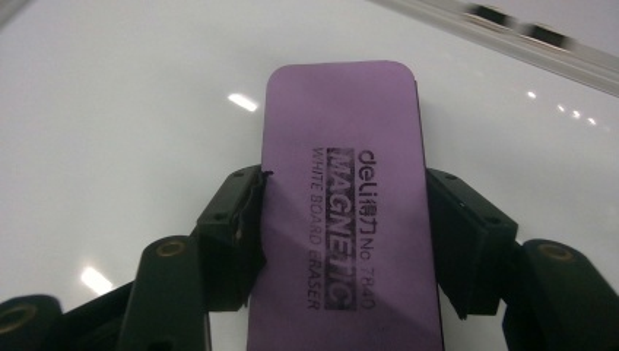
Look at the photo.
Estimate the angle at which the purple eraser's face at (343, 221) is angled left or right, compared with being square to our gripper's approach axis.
Left by 7°.
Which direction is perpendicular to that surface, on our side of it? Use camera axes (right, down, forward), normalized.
(-0.09, -0.25, -0.96)
